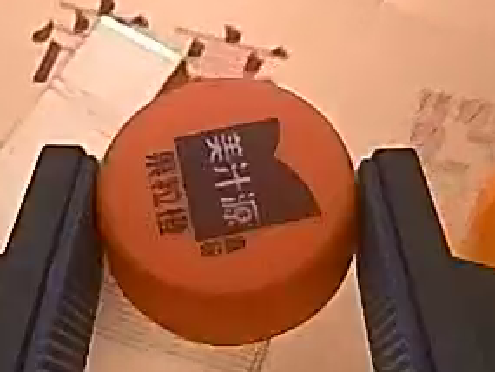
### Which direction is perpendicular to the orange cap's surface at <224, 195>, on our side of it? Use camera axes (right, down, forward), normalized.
x=-0.05, y=-0.44, z=-0.90

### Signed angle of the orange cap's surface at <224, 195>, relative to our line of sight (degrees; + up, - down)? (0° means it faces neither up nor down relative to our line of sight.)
26

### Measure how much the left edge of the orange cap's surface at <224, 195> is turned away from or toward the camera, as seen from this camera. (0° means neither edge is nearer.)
4 degrees away from the camera

